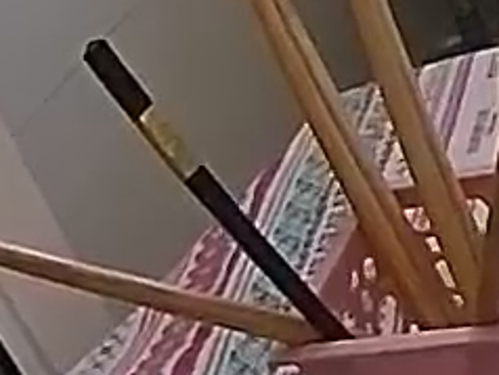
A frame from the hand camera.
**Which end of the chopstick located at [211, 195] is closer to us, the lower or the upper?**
upper

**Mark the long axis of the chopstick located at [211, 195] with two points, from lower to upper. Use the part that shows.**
[343, 340] and [89, 44]

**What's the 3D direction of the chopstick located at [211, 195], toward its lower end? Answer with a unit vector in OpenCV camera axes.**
(0.67, 0.71, 0.21)

